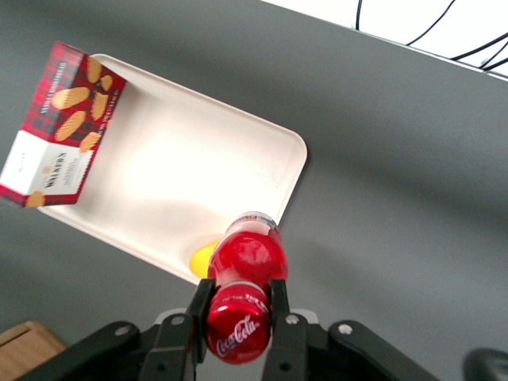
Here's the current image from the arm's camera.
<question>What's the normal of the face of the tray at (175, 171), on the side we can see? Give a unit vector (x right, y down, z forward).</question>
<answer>x=-0.10, y=0.00, z=-0.99</answer>
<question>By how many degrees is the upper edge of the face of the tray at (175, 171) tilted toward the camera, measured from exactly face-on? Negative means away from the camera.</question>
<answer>-4</answer>
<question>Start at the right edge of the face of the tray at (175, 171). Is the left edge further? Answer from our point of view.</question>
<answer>yes</answer>
